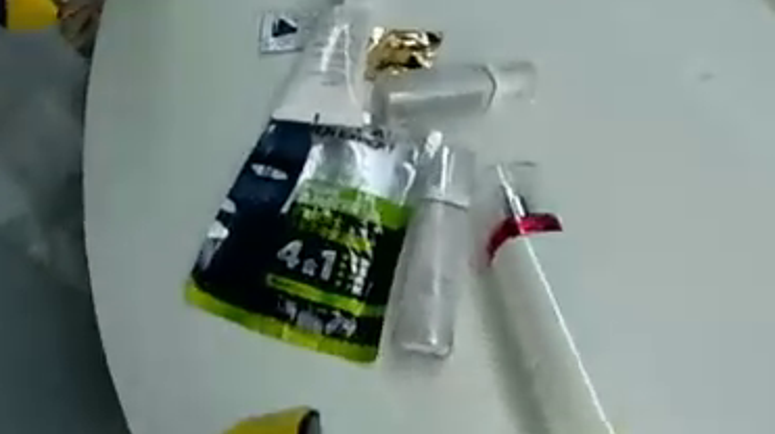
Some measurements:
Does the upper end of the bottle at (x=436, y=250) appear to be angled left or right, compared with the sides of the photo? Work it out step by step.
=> Ends: upper (x=454, y=146); lower (x=423, y=354)
Result: Right
